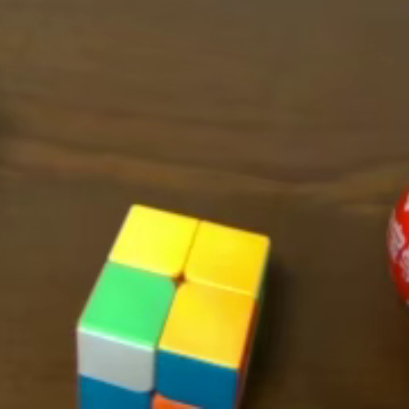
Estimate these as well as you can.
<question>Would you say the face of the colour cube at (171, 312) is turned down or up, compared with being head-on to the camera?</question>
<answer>Up.</answer>
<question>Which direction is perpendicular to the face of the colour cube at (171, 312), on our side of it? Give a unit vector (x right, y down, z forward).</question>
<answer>[0.05, -0.68, -0.73]</answer>
